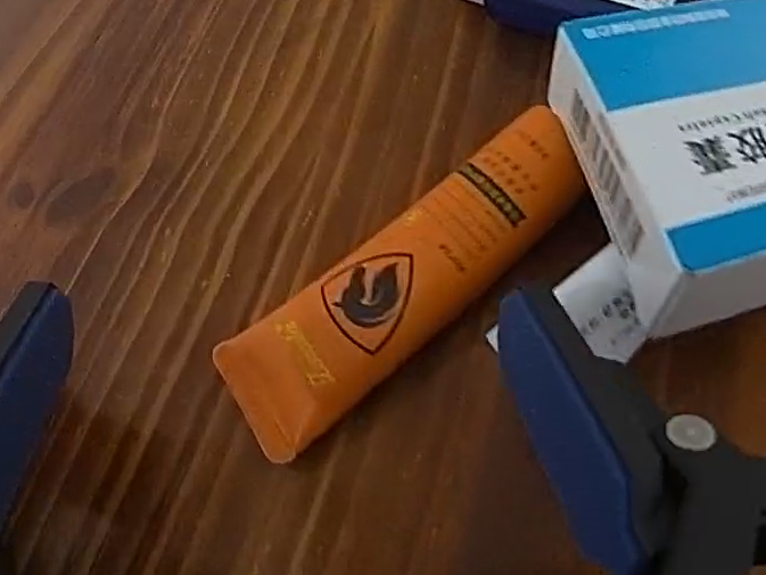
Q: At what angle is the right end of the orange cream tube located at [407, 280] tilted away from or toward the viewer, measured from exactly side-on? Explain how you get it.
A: Ends: right [566, 127]; left [238, 423]
Axis, left to right (right, down, forward): [0.74, -0.67, -0.06]
Result: 2 deg toward the viewer
